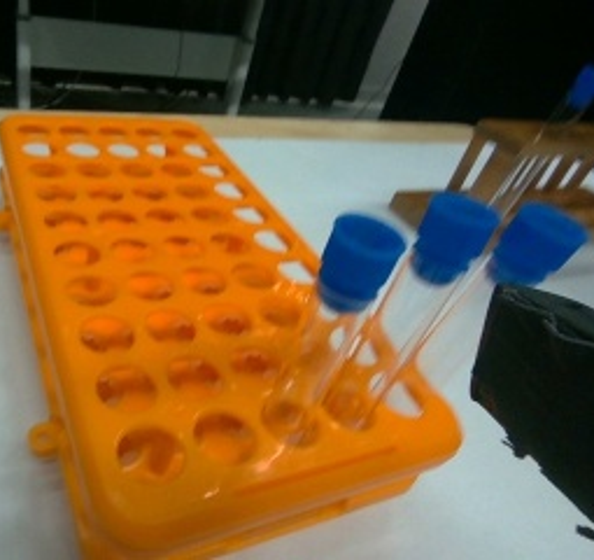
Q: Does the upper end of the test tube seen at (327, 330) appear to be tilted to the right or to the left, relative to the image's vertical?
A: right
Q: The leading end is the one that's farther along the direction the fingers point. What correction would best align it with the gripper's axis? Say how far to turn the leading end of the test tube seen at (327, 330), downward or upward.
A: turn it up by 62 degrees
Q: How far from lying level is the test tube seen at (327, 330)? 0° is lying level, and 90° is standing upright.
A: 80 degrees
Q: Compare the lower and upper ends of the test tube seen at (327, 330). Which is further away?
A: lower
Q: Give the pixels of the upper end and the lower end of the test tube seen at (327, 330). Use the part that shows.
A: (376, 219) and (279, 439)
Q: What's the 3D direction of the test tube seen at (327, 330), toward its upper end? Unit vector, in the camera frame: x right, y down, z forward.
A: (0.23, -0.69, -0.68)
